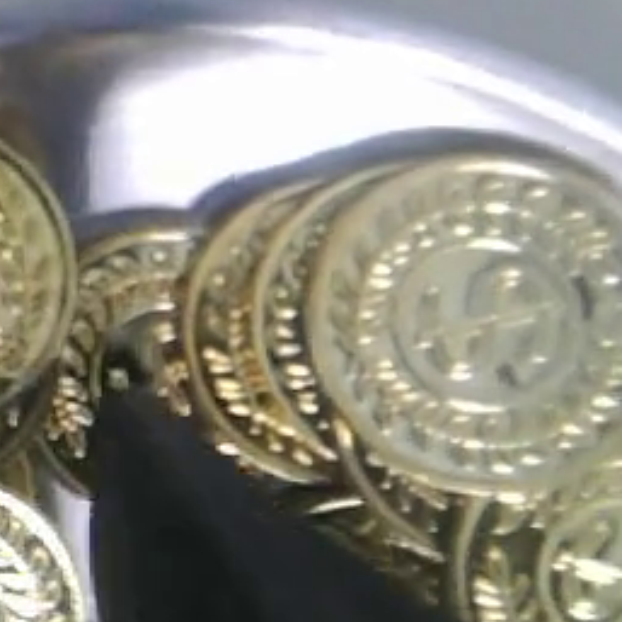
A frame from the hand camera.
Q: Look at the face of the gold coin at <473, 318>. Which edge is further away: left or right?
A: The right edge
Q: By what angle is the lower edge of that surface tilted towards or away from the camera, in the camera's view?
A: 7° away from the camera
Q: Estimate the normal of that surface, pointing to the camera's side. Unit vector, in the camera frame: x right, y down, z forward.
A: [0.18, 0.11, -0.98]
